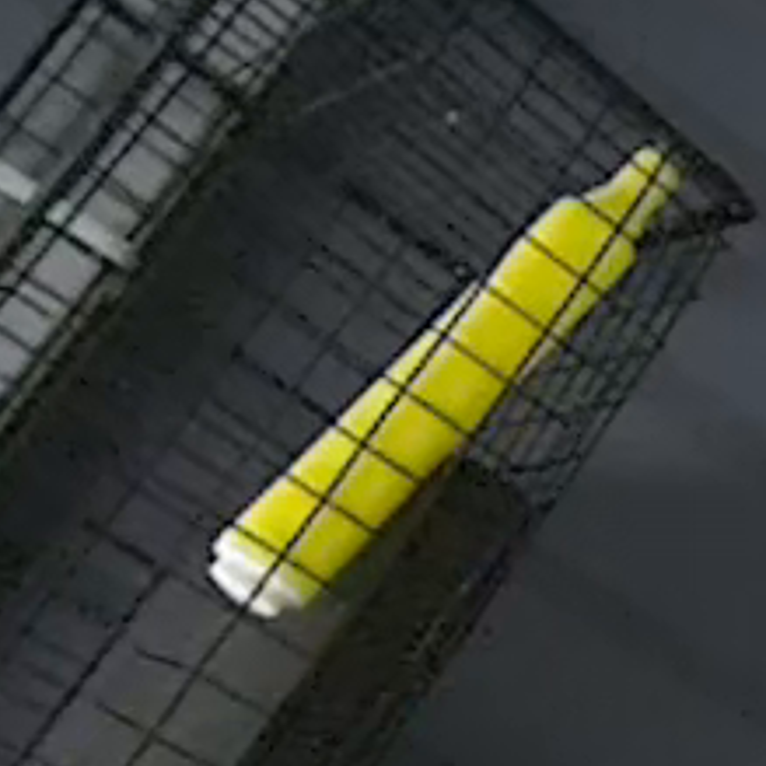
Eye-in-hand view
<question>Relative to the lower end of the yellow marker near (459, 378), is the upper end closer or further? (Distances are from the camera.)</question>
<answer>Further.</answer>
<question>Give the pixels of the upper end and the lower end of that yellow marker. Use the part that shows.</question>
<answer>(673, 161) and (235, 605)</answer>
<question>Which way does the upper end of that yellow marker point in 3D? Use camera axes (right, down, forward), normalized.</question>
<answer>[0.64, -0.71, 0.28]</answer>
